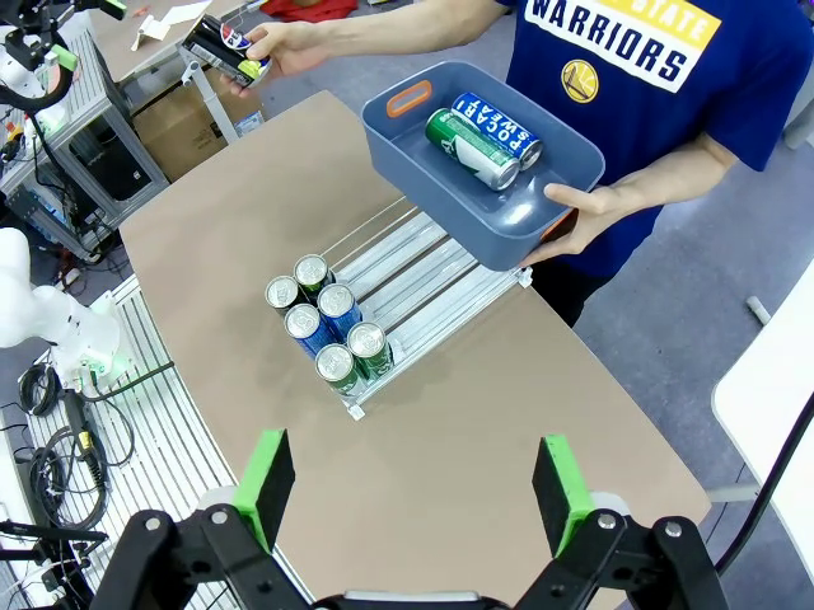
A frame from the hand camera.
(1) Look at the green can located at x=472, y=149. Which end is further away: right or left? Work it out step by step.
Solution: Ends: right x=512, y=181; left x=430, y=119
Axis, left to right (right, down, forward): x=0.67, y=0.68, z=-0.31
Result: The left end.
